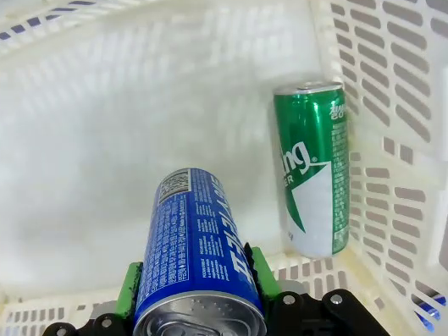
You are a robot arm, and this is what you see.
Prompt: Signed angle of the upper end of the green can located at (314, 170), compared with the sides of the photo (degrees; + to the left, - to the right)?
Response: 7

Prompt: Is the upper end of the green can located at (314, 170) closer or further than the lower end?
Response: closer

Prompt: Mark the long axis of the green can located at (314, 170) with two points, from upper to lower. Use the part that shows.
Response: (300, 84) and (321, 257)

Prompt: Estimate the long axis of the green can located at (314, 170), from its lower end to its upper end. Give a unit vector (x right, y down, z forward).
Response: [-0.21, -0.94, -0.28]

